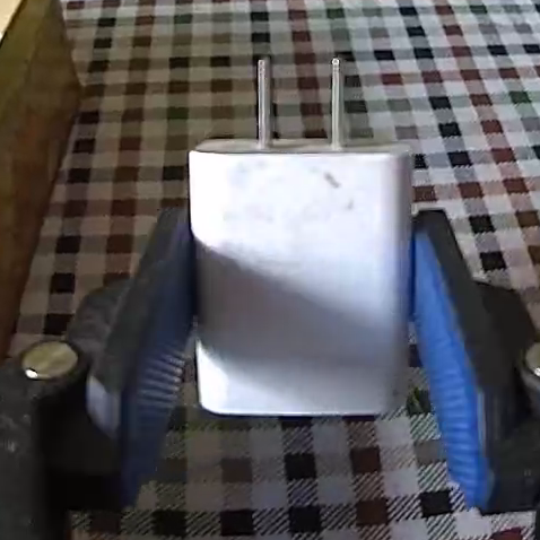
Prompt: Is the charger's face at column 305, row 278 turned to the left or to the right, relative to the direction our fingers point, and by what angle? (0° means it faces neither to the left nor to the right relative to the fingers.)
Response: 3° to the left.

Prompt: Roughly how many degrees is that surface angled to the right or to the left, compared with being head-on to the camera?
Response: 2° to the left.

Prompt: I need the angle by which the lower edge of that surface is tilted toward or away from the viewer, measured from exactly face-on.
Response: 21° away from the viewer.

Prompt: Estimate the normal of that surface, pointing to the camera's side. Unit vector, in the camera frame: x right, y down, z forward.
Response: x=-0.08, y=0.34, z=-0.94

